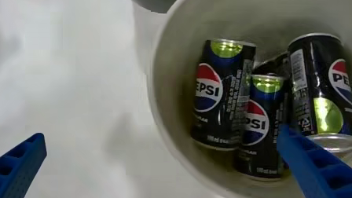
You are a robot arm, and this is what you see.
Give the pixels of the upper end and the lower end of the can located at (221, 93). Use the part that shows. (229, 39) and (214, 148)
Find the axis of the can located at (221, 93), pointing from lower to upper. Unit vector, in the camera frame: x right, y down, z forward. [0.16, -0.99, -0.03]
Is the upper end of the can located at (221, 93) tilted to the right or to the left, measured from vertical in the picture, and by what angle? 8° right
